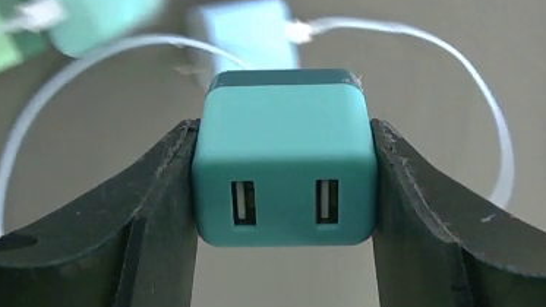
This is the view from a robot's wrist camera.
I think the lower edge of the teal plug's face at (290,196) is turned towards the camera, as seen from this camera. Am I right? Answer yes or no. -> No
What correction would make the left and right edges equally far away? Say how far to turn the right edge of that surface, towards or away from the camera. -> Turn it 1° away from the camera
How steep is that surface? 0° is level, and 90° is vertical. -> 37°
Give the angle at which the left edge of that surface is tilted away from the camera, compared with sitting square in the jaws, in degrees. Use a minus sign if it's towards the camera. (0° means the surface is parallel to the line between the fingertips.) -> 1
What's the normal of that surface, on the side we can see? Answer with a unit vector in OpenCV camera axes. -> x=-0.04, y=0.47, z=-0.88
